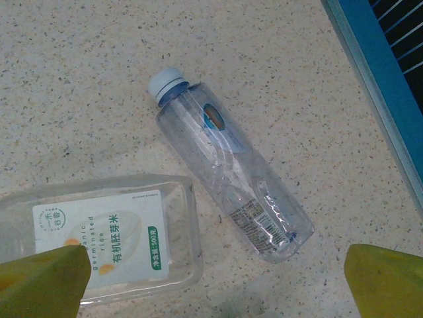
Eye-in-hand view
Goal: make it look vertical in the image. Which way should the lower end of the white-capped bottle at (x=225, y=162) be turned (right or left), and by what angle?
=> turn it 38 degrees left
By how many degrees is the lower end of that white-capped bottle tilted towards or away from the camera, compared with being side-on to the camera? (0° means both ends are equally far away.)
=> 5 degrees towards
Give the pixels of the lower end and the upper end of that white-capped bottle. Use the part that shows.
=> (x=295, y=252) and (x=156, y=74)
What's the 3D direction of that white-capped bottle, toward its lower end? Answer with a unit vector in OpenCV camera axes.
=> [0.61, 0.78, -0.11]
